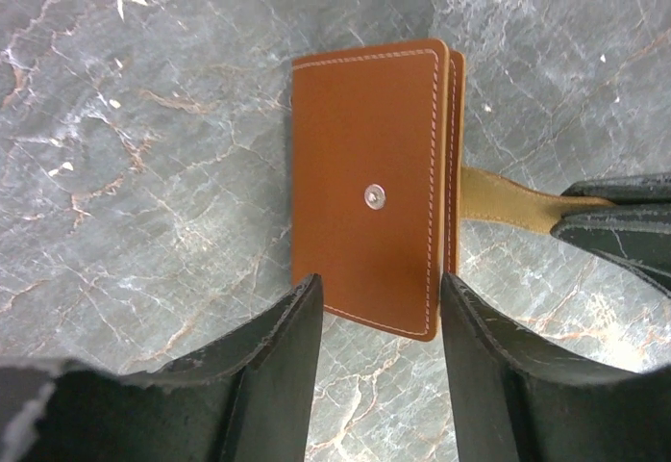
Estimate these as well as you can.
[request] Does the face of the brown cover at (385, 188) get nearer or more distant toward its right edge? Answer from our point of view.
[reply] nearer
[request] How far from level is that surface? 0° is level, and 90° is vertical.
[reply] 49 deg
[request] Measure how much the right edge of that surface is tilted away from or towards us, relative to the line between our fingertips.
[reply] towards by 35 deg
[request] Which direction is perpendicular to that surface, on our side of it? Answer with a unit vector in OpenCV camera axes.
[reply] [-0.66, 0.13, -0.74]
